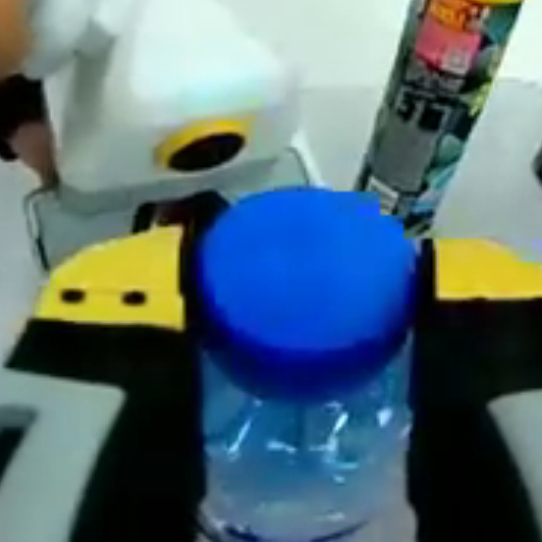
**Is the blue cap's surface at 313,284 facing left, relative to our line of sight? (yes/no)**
No.

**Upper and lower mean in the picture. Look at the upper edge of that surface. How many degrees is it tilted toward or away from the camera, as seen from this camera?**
Away by 29 degrees.

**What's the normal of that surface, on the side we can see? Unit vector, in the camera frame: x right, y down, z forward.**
(0.09, -0.50, -0.86)

